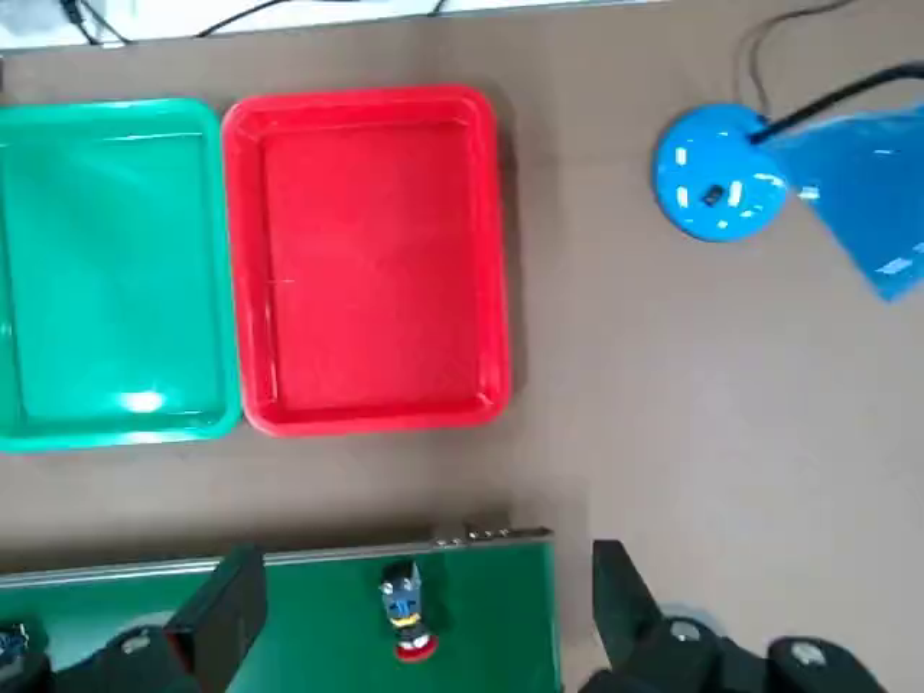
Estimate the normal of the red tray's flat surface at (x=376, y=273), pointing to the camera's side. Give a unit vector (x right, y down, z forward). [0.01, 0.03, -1.00]
